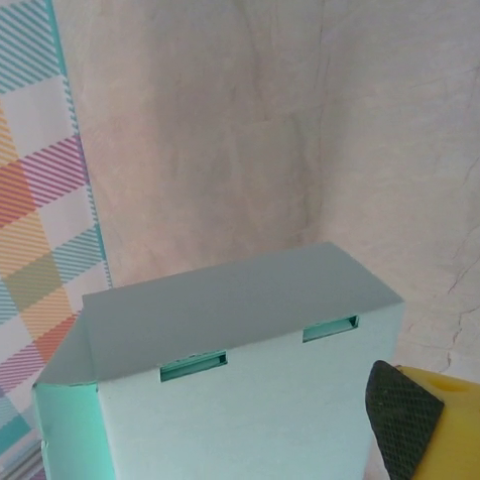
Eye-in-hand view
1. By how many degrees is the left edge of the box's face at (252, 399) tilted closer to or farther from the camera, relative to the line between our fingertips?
Closer to the camera by 15°
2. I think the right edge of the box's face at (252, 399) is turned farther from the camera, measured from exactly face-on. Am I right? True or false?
True
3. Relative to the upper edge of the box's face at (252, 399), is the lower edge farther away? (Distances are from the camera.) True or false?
True
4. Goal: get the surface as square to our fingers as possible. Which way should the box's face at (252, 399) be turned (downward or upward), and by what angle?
0°
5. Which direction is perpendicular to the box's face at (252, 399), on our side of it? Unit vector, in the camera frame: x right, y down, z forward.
[0.41, 0.42, -0.81]
